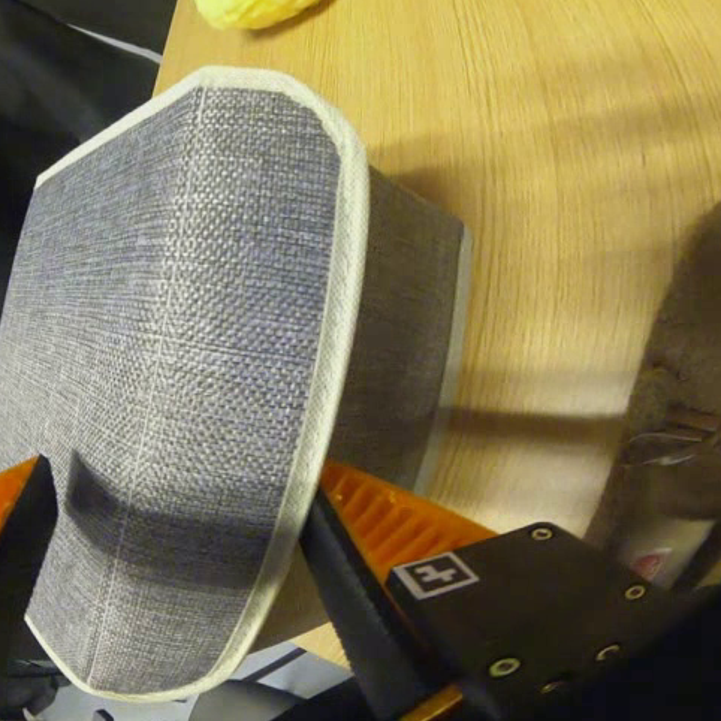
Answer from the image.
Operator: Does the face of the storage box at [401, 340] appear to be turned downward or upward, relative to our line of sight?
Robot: Down
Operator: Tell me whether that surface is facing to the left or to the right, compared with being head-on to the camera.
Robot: Right
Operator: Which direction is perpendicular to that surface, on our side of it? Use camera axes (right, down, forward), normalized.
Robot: x=0.86, y=0.14, z=-0.50
